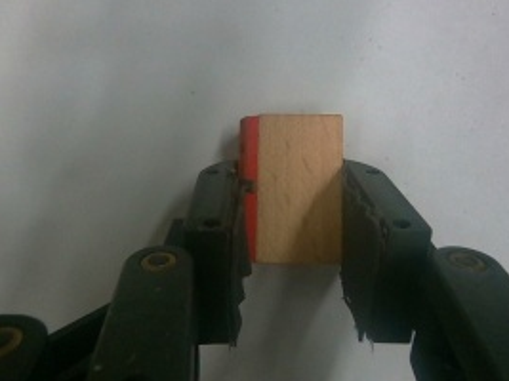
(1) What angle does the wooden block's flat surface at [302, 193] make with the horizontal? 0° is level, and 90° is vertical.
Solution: 2 degrees
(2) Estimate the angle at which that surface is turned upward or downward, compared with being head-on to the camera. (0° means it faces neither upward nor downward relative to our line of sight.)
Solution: 3 degrees up
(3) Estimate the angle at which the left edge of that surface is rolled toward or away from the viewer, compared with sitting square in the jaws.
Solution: 1 degree toward
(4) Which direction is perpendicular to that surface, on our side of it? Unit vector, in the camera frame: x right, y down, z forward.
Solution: [0.03, -0.06, -1.00]
